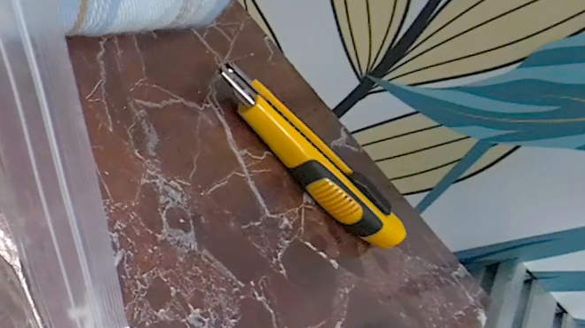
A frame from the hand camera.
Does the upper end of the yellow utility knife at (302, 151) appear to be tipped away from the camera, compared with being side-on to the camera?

No.

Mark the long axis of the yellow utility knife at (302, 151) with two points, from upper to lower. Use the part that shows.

(220, 67) and (394, 246)

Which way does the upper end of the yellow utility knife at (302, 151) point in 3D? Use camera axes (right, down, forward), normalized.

x=-0.59, y=-0.75, z=-0.31

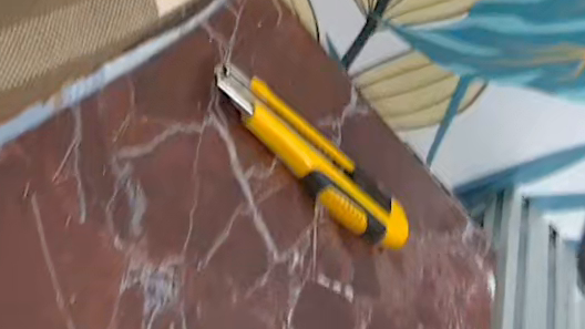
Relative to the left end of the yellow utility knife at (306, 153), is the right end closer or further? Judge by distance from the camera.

Further.

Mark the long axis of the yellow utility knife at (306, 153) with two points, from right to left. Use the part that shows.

(403, 244) and (218, 70)

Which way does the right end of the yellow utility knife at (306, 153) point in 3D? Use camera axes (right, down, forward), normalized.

x=0.73, y=0.58, z=0.36

